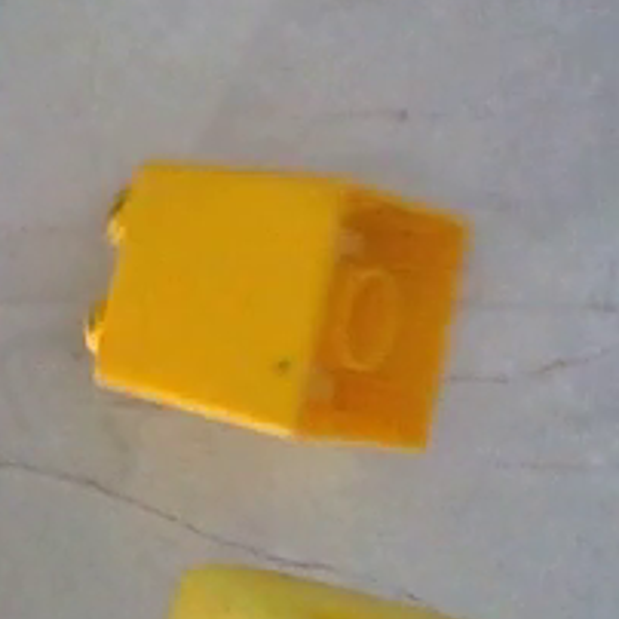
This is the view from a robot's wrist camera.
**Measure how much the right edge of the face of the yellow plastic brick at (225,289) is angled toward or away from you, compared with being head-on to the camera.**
24° toward

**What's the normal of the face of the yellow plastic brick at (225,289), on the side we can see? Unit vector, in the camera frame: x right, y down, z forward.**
x=-0.36, y=-0.13, z=-0.93

